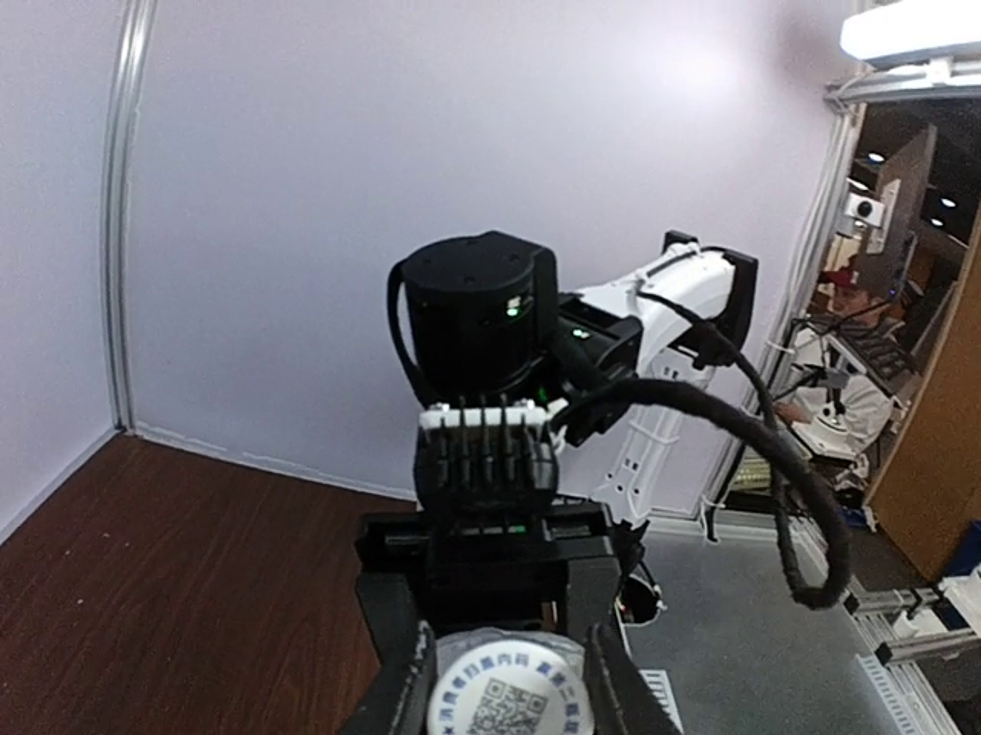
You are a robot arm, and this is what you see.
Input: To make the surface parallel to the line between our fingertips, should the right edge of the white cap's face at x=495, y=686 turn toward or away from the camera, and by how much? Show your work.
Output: Normal (right, down, forward): (-0.03, -0.53, -0.85)
Line between the fingertips: (1.00, 0.00, -0.04)
Result: 0°
